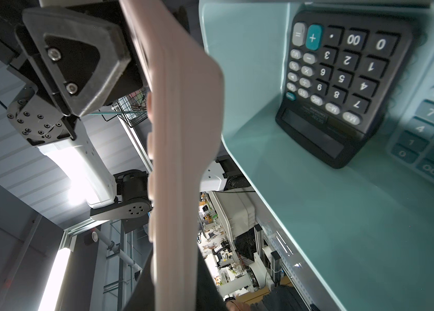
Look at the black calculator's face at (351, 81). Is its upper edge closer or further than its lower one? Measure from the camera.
Closer
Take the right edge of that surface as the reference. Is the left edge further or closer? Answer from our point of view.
Further
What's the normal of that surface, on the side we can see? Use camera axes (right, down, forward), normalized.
x=-0.89, y=0.40, z=-0.20
